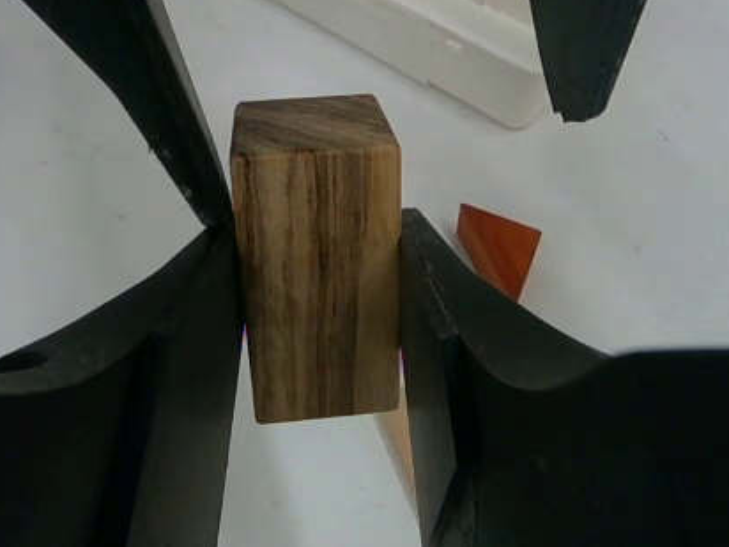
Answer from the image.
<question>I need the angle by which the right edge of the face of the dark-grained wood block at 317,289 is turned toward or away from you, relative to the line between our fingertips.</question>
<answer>Away from me by 7°.</answer>
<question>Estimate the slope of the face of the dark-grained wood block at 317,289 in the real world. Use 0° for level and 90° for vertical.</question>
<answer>61°.</answer>
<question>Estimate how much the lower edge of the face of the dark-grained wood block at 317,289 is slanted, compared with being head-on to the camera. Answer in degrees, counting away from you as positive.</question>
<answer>33</answer>
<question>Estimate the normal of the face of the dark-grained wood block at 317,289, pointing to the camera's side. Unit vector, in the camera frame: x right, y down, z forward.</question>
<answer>(0.13, 0.53, -0.84)</answer>
